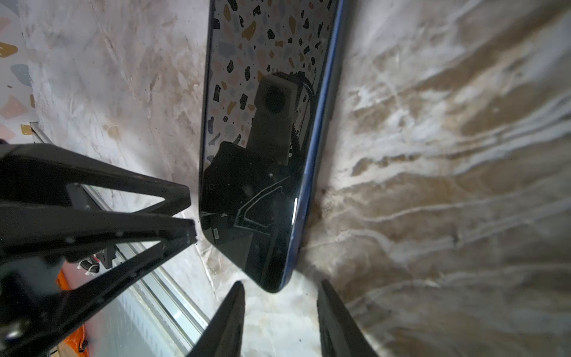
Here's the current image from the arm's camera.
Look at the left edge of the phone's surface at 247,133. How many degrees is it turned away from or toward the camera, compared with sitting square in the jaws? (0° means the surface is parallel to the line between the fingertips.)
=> 32 degrees away
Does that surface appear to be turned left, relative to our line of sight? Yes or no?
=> yes
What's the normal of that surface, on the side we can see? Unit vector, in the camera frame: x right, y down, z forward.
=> [-0.51, 0.14, -0.85]
